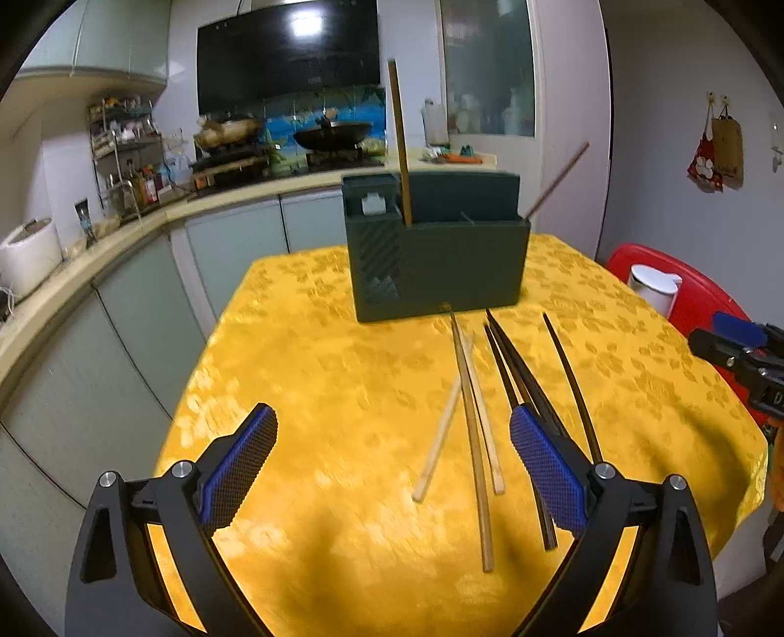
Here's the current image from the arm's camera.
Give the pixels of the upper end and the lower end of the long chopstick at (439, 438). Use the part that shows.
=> (460, 373) and (416, 502)
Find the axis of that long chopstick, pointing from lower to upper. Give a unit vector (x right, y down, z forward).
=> (0.36, -0.53, 0.77)
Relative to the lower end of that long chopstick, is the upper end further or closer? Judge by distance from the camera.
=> further
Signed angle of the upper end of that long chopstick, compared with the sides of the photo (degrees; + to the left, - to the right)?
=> -19
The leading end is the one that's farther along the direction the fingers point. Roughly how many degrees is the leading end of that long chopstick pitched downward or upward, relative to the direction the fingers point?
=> upward by 21°
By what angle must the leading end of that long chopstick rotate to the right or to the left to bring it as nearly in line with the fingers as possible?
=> turn it to the left by 23°
